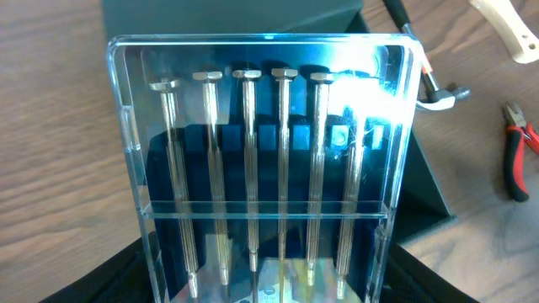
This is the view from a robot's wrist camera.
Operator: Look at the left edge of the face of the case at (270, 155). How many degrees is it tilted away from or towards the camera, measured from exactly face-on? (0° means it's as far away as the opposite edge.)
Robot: 1° away
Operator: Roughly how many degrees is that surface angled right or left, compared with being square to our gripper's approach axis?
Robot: 1° left
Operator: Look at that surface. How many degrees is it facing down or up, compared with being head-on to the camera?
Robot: 21° down
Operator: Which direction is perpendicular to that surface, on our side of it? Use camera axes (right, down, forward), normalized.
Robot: [-0.02, 0.35, -0.94]
